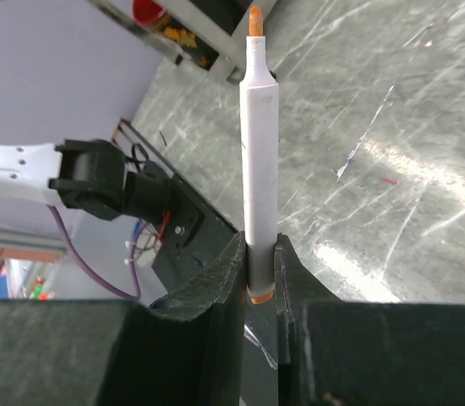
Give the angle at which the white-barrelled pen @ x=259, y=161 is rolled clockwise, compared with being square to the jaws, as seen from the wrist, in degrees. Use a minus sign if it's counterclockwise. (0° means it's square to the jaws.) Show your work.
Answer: Ends: upper x=256, y=6; lower x=263, y=303
Axis, lower to upper (right, down, forward): x=-0.06, y=-0.90, z=-0.43
Fingers: x=0.09, y=-0.77, z=0.63
Result: 0
